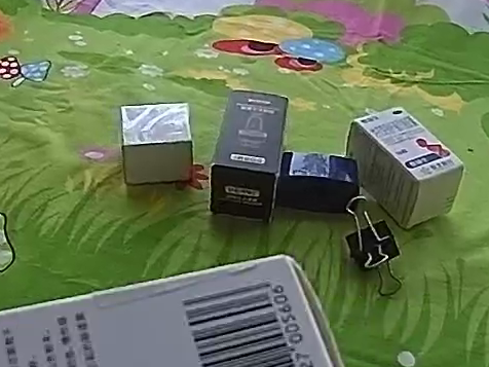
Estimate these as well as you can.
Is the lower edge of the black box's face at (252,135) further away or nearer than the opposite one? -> Nearer.
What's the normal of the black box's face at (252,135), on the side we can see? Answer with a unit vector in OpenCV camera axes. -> (0.06, -0.75, -0.66)
